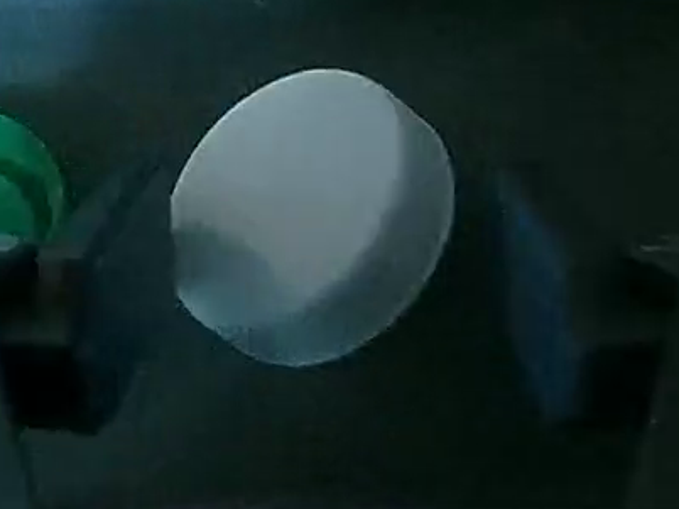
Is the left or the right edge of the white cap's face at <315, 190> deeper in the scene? Left
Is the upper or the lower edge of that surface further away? Upper
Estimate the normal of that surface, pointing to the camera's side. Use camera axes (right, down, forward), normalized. [-0.17, -0.36, -0.92]
